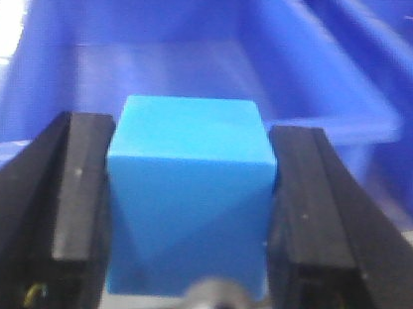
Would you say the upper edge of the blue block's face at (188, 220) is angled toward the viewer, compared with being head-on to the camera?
yep
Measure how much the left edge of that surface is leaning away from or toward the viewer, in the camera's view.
1° toward
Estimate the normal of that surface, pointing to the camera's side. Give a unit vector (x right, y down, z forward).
x=0.05, y=0.59, z=-0.81
